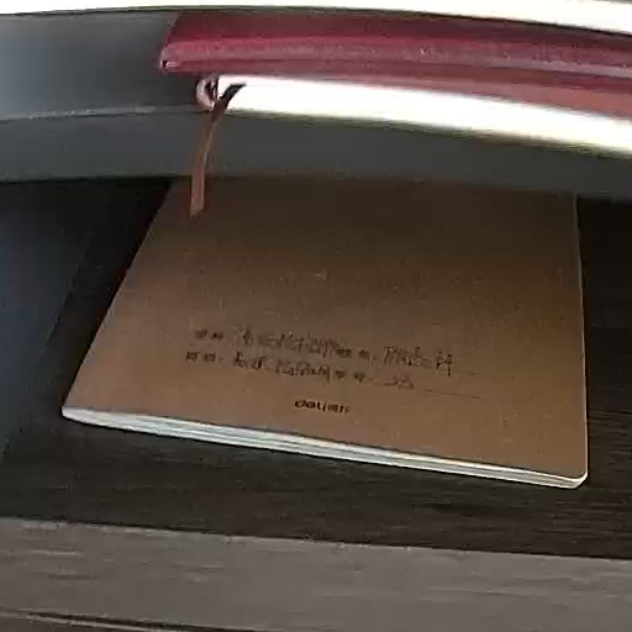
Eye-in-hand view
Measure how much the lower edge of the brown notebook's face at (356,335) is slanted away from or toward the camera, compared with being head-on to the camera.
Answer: 46 degrees toward
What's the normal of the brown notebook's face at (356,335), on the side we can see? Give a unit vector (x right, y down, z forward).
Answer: x=-0.01, y=-0.73, z=-0.68
